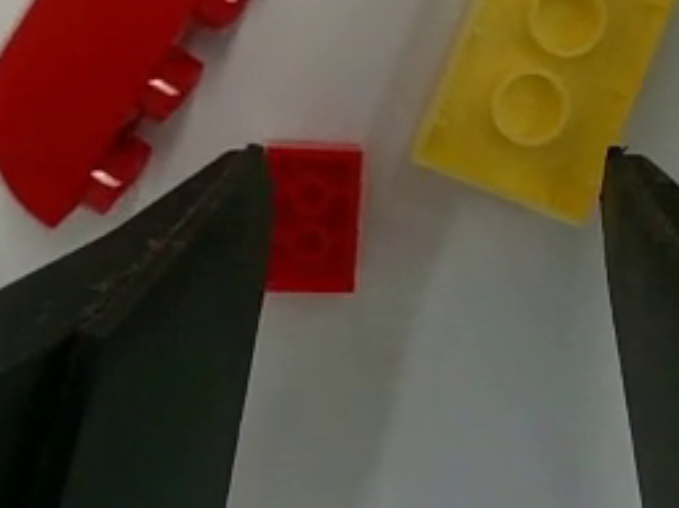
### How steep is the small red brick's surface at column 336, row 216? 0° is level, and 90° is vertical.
1°

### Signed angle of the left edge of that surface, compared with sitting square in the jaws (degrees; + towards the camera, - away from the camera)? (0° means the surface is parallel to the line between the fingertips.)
8

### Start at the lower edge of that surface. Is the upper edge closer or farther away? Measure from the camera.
closer

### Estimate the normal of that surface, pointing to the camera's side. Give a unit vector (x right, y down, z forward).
x=0.01, y=0.22, z=-0.97

